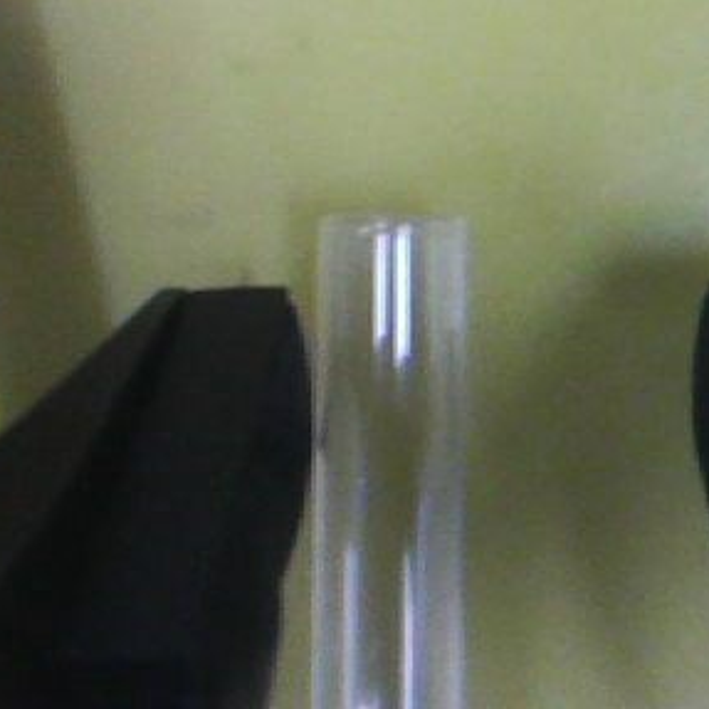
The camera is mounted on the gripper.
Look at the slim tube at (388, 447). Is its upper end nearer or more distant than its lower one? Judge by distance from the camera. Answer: Nearer.
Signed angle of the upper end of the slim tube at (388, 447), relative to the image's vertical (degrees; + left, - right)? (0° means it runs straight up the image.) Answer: -2
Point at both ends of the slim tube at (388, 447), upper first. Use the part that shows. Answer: (397, 216) and (378, 708)
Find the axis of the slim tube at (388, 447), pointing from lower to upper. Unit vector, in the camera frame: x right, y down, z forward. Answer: x=0.03, y=-0.99, z=-0.11
